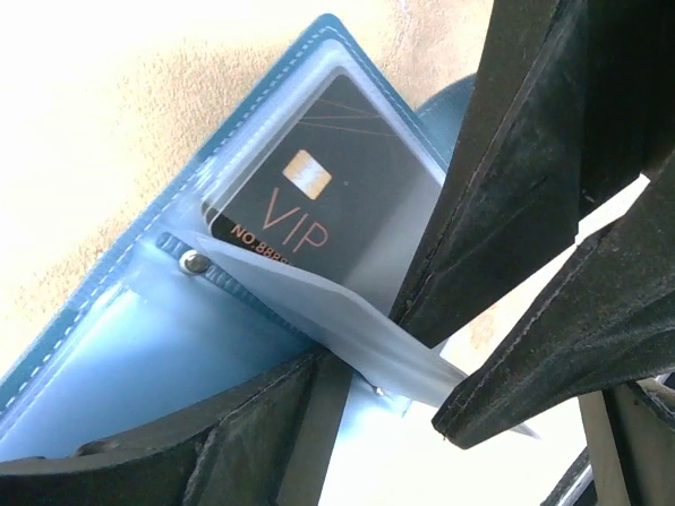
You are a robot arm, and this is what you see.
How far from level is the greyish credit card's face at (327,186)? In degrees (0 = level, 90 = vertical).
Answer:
5 degrees.
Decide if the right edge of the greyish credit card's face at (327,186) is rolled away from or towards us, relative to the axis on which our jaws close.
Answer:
Away.
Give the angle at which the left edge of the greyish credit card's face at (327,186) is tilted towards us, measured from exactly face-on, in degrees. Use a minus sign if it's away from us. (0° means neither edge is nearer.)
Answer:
33
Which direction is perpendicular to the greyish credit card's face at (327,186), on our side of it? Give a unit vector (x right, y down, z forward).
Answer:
(0.55, 0.02, -0.84)
